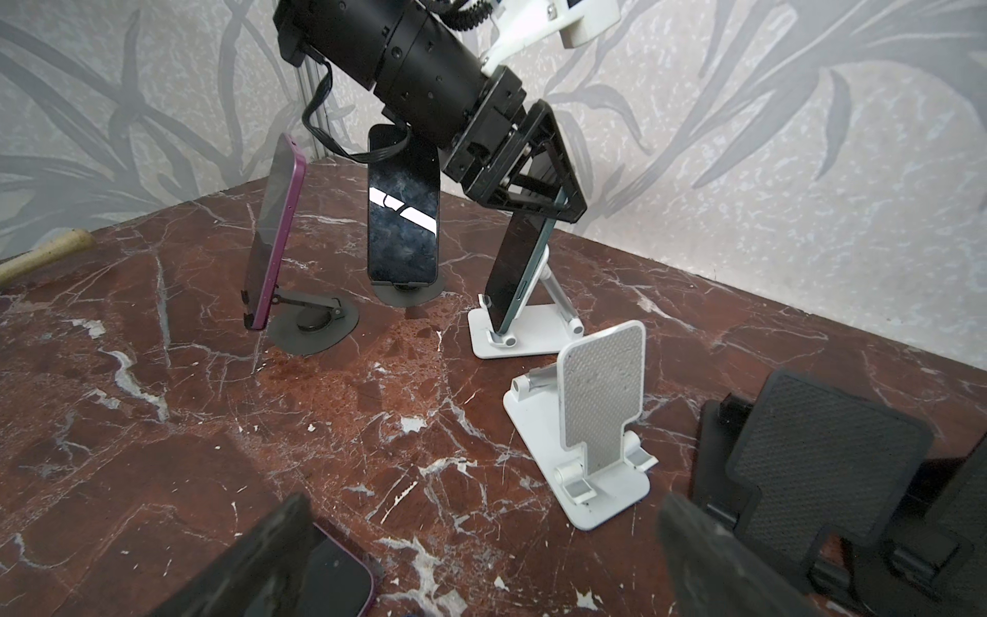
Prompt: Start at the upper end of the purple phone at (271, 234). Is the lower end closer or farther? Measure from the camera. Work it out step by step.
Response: Ends: lower (249, 329); upper (294, 137)
Axis, upper to lower (right, down, forward): (-0.42, 0.86, 0.28)
Result: Farther

